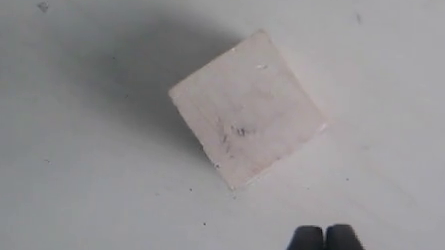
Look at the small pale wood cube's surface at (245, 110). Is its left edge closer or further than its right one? further
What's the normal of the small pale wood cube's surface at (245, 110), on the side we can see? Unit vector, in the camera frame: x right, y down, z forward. x=-0.22, y=-0.07, z=-0.97
